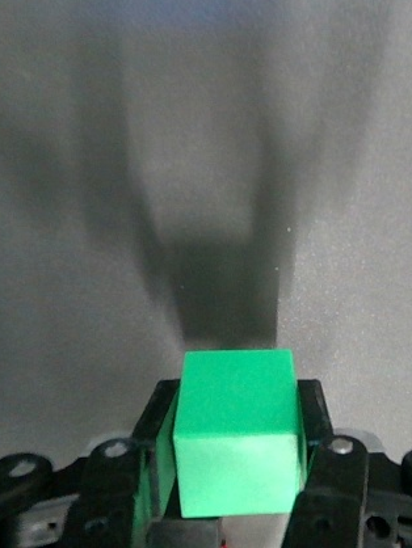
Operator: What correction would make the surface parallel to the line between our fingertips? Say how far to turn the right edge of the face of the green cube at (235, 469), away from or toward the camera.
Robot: Turn it toward the camera by 5°.
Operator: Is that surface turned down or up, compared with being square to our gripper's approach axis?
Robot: Down.
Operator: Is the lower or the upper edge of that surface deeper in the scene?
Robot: The lower edge.
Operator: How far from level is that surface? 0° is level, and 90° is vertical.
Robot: 8°.
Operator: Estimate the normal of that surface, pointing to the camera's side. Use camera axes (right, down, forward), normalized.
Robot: x=-0.03, y=0.42, z=-0.91
